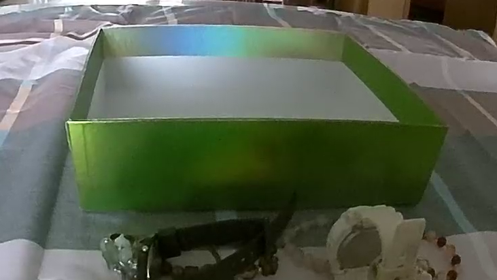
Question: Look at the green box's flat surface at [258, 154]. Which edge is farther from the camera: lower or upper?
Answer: lower

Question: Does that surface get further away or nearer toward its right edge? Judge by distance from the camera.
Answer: further away

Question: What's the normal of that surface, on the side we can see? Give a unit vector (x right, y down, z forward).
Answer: x=0.20, y=0.53, z=-0.83

